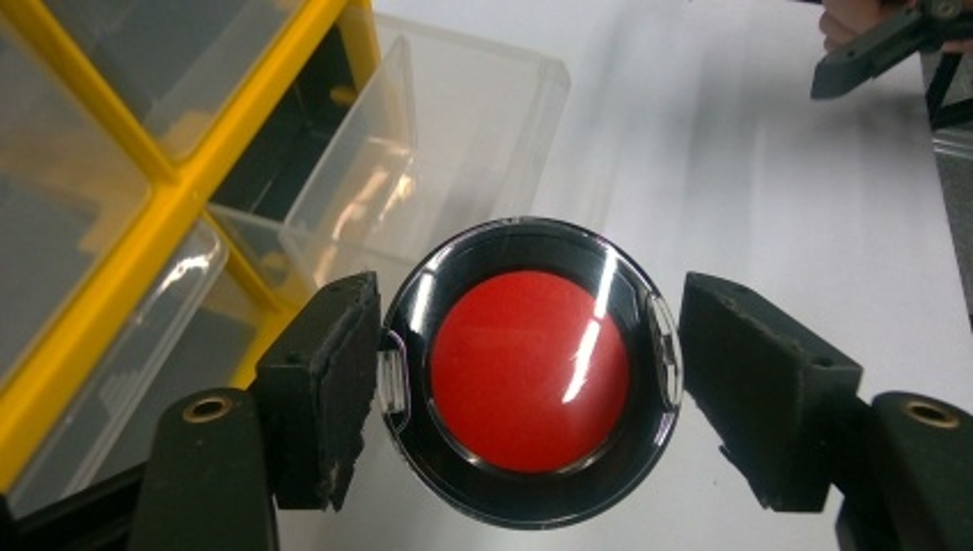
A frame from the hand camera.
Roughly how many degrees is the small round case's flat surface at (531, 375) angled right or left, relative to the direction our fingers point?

Right by 1°

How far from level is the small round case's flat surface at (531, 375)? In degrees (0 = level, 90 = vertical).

14°

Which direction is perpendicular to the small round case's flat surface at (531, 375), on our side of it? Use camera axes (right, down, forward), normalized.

[0.02, -0.24, -0.97]

